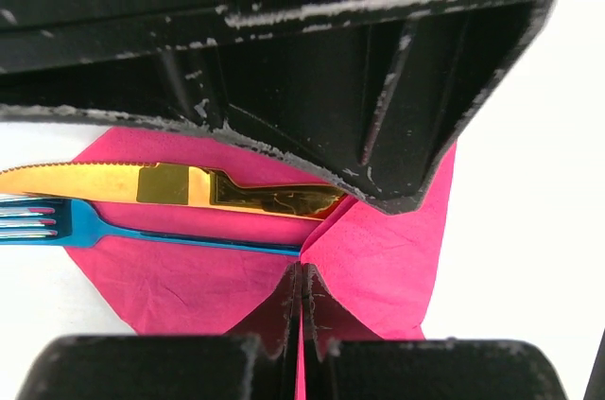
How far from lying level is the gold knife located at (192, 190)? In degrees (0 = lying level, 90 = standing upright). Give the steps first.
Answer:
Ends: left (0, 171); right (342, 204)
Axis, right to left (right, down, forward): (-1.00, -0.10, 0.00)
Up: (0.01, 0.12, -0.99)
Result: 1°.
